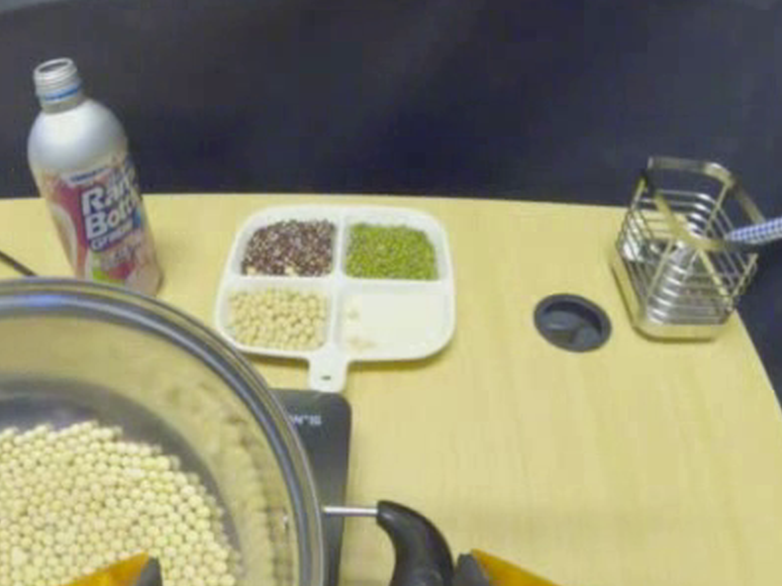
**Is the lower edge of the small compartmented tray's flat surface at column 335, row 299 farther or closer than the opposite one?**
closer

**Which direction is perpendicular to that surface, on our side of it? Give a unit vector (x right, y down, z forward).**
x=0.00, y=-0.72, z=-0.69

